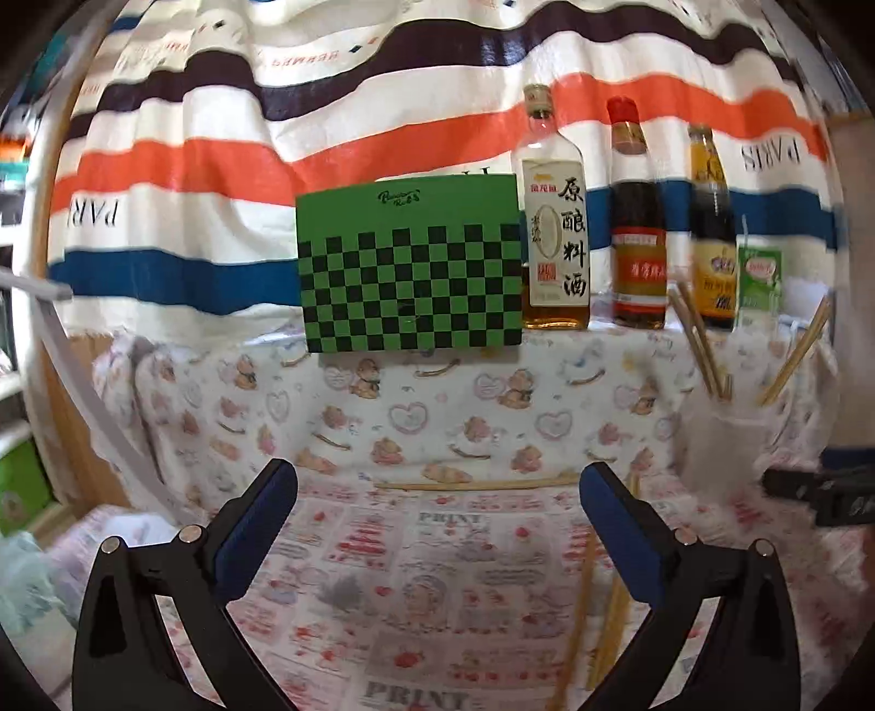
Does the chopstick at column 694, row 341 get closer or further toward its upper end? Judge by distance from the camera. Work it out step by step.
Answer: Ends: upper column 670, row 288; lower column 713, row 396
Axis, lower to upper (right, down, forward): (-0.66, -0.72, -0.21)
Result: closer
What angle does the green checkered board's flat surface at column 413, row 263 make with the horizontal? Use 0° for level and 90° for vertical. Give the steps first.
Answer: Normal (right, down, forward): (-0.06, 0.28, -0.96)
Up: (-0.05, -0.98, -0.21)
Result: 86°
